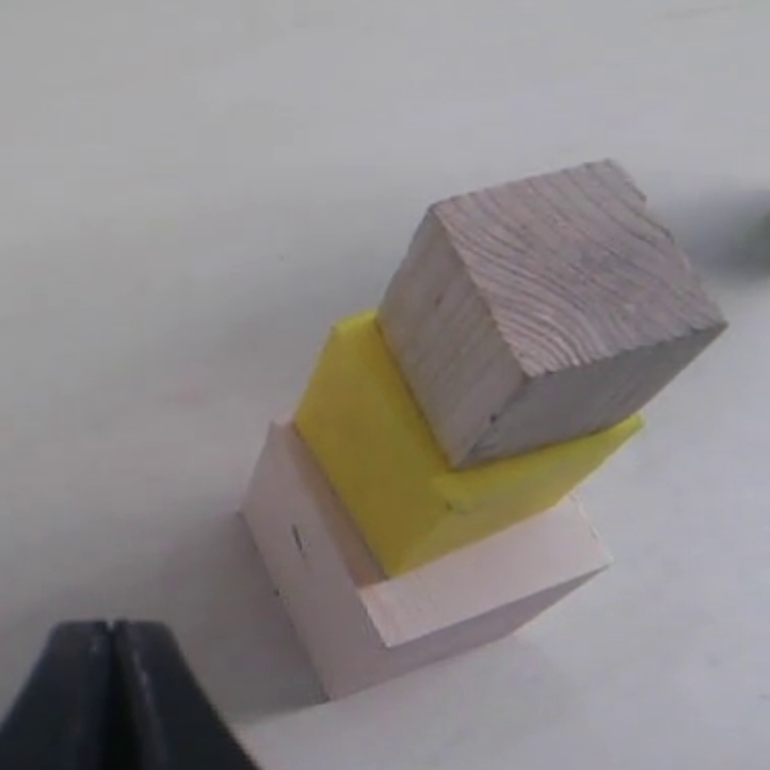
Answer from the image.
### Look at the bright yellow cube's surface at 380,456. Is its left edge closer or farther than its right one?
Farther

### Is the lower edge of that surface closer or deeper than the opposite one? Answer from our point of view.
Deeper

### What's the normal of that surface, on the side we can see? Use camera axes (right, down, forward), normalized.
(-0.82, 0.35, -0.46)

